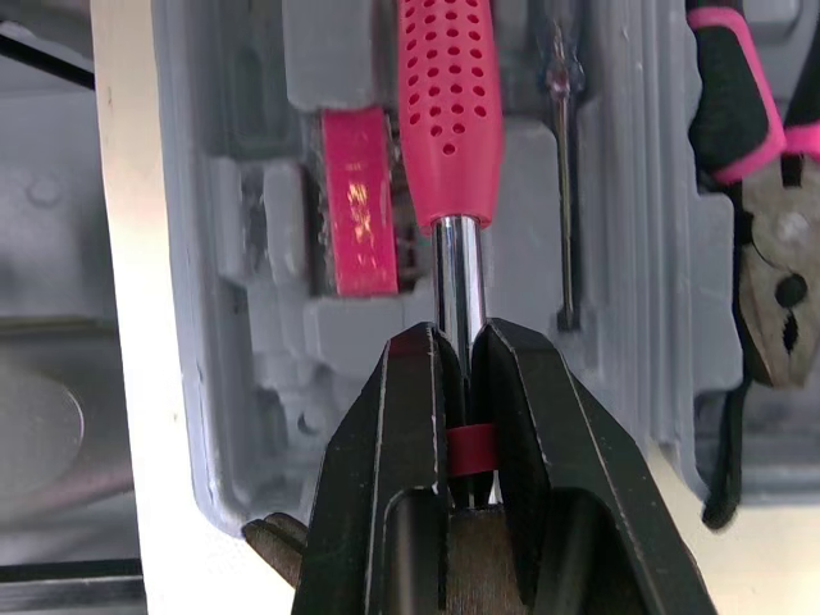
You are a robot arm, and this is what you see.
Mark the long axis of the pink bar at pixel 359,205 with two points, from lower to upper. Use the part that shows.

367,296 and 351,109

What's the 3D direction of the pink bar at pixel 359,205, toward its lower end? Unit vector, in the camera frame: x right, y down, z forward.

[0.08, 0.99, 0.09]

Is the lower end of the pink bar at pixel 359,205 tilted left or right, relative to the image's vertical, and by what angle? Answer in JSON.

{"direction": "right", "degrees": 5}

